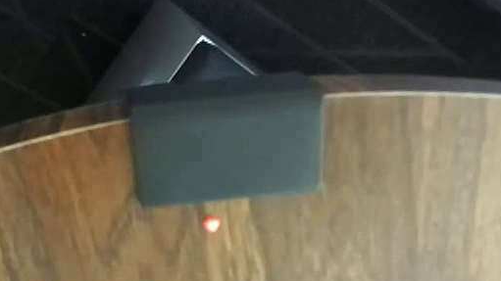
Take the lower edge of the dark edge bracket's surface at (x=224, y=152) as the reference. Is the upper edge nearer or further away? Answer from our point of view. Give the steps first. Normal (right, down, forward): [0.19, 0.27, -0.94]
Result: nearer
